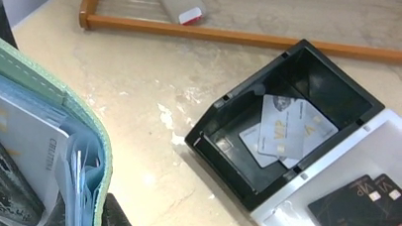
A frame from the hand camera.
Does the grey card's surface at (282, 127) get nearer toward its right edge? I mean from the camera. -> No.
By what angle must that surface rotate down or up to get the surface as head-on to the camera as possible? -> Turn it down by 24 degrees.
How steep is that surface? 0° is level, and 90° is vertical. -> 1 degree.
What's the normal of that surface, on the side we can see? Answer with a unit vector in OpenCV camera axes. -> (0.10, -0.43, -0.90)
